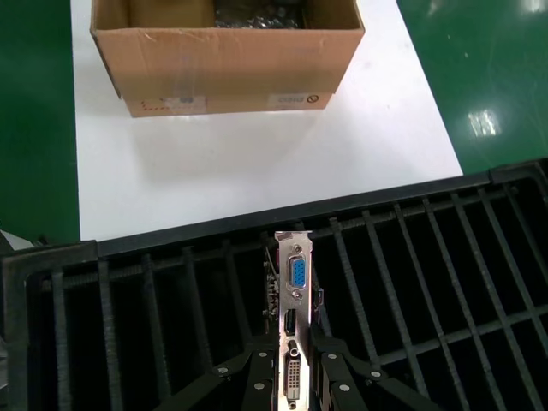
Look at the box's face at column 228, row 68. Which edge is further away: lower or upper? Lower.
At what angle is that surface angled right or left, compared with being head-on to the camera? Right by 6 degrees.
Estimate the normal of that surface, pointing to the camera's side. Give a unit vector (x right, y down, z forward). x=0.14, y=0.94, z=-0.32
